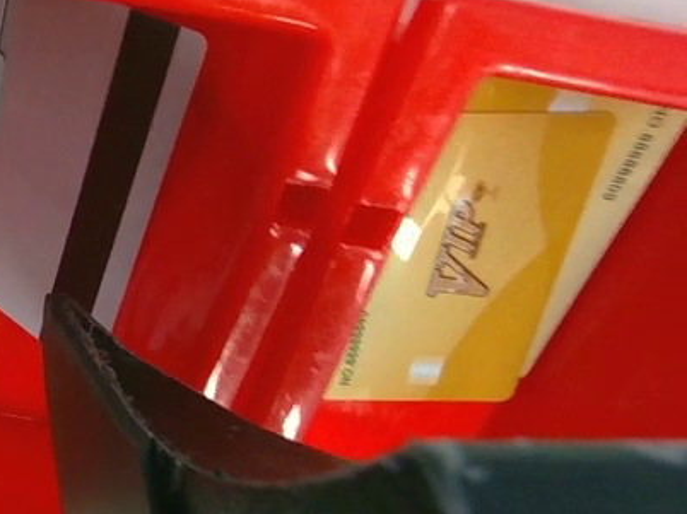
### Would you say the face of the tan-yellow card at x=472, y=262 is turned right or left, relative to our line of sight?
Right.

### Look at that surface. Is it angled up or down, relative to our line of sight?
Down.

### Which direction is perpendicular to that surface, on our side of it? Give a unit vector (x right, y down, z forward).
(0.36, 0.47, -0.81)

